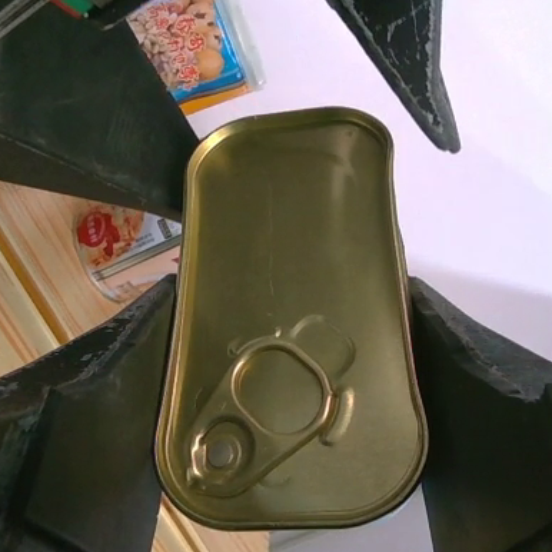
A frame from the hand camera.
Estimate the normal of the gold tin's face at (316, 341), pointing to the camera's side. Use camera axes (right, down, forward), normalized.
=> (-0.15, -0.45, -0.88)
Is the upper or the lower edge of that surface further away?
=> the upper edge
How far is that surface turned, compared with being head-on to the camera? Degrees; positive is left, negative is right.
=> 5
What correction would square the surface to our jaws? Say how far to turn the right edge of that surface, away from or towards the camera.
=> turn it away from the camera by 7°
